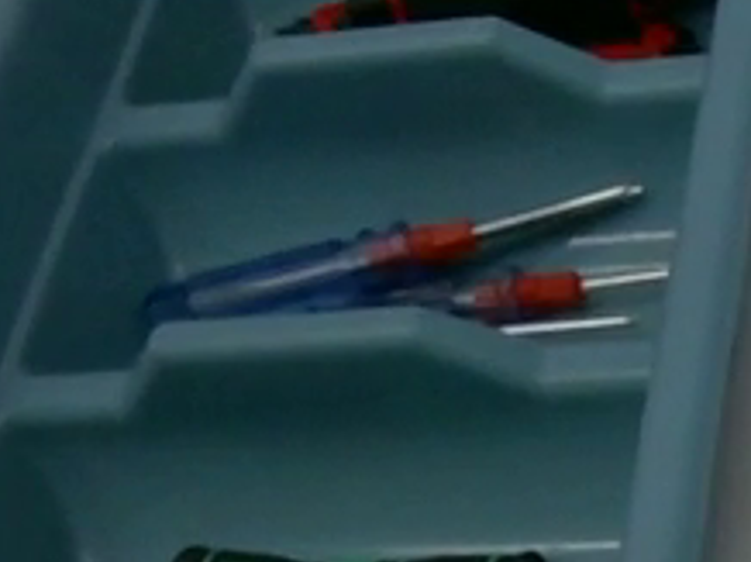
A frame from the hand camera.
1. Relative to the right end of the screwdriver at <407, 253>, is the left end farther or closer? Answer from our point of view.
Farther
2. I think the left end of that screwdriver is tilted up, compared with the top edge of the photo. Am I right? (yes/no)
No
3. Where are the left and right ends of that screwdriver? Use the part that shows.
<145, 316> and <644, 196>
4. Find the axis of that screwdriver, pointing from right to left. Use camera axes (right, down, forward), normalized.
x=-0.92, y=0.28, z=0.26
